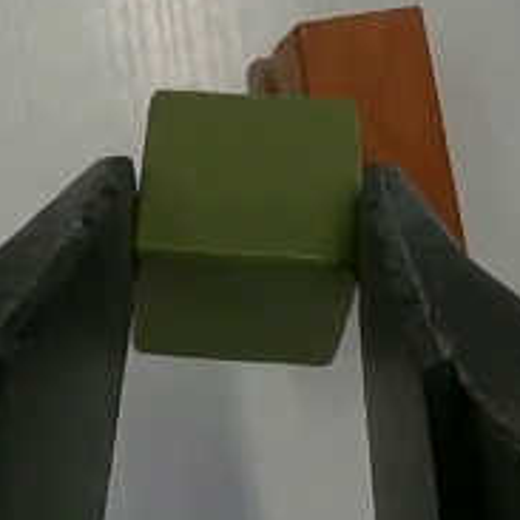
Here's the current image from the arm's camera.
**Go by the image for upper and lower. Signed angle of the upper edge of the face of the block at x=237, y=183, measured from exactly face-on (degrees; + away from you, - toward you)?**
33

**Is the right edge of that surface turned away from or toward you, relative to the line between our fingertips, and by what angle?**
away by 7 deg

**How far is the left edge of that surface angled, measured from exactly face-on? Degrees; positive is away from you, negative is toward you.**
-5

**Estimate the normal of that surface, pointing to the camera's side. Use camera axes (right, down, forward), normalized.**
x=0.10, y=-0.49, z=-0.87

